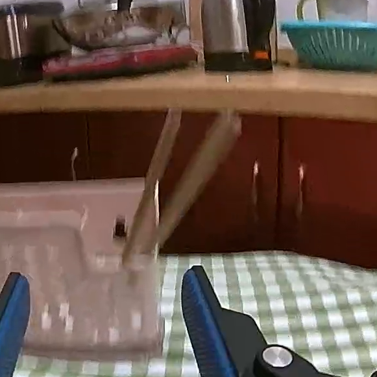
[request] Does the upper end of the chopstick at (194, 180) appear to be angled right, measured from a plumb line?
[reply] Yes
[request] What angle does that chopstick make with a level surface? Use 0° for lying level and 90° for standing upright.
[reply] 56 deg
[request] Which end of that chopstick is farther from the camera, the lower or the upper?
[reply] Lower
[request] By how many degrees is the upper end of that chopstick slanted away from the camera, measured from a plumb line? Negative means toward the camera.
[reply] -21
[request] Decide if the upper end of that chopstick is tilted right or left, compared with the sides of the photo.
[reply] Right
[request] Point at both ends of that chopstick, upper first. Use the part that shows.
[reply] (236, 113) and (151, 247)
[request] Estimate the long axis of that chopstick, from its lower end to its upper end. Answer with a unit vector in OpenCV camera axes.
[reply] [0.43, -0.68, -0.59]
